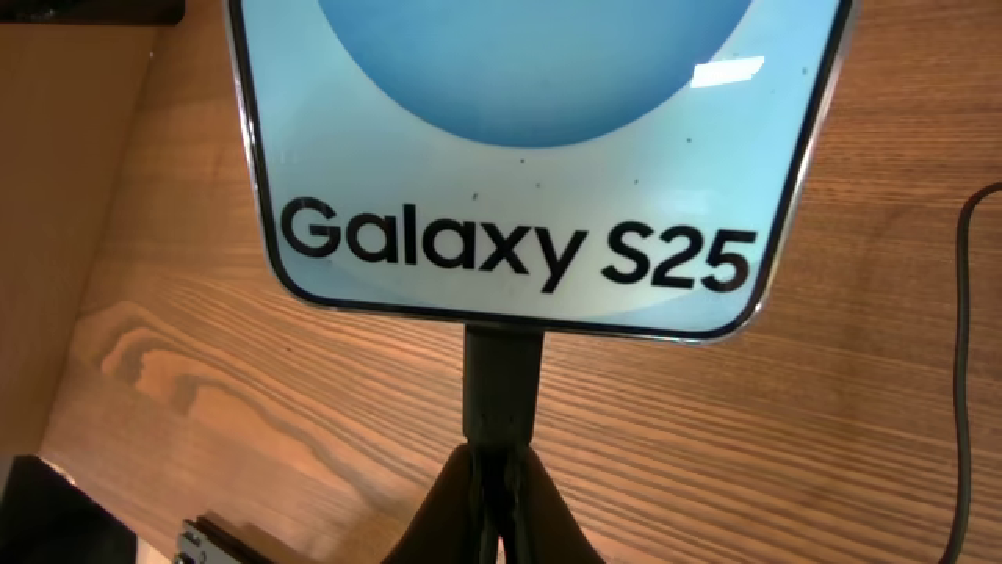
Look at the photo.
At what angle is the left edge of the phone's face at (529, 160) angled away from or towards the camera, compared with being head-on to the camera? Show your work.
Normal (right, down, forward): [-0.13, 0.43, -0.89]
Result: away from the camera by 5 degrees
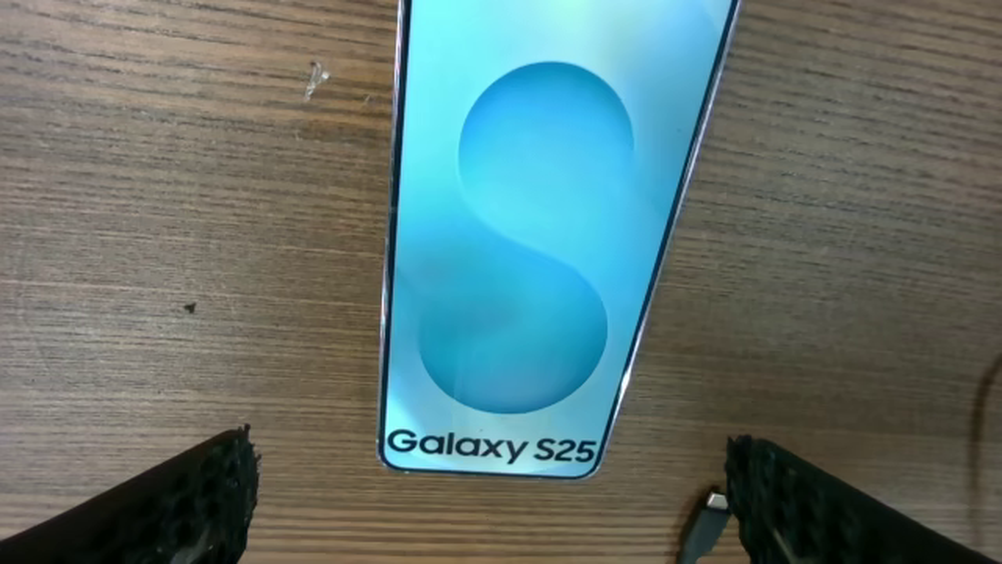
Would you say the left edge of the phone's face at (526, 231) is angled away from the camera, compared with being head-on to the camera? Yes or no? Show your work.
Normal (right, down, forward): [0.09, 0.42, -0.90]
Result: no
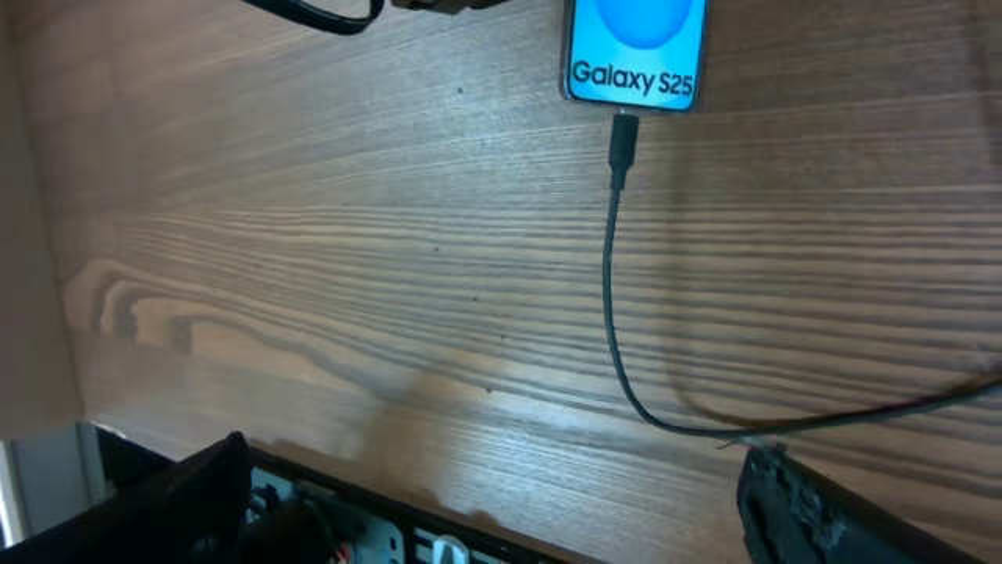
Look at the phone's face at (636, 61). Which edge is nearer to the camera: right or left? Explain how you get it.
Normal (right, down, forward): [0.16, 0.25, -0.96]
Result: the left edge
